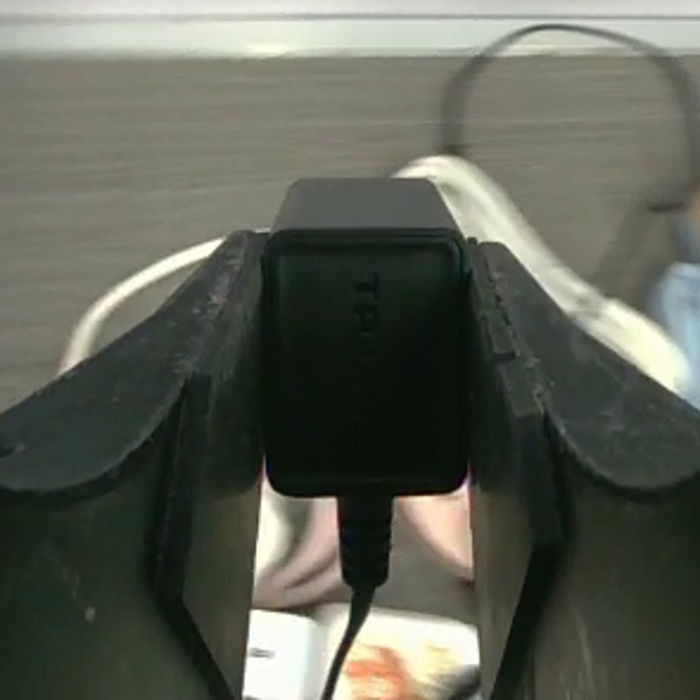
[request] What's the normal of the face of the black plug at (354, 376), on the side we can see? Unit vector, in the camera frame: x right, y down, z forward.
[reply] x=0.00, y=0.32, z=-0.95
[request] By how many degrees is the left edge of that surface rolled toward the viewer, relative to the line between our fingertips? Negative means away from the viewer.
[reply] 1
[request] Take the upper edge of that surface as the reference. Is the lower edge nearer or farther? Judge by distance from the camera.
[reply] farther
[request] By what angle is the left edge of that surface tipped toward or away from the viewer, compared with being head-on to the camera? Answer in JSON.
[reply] {"direction": "none", "degrees": 0}
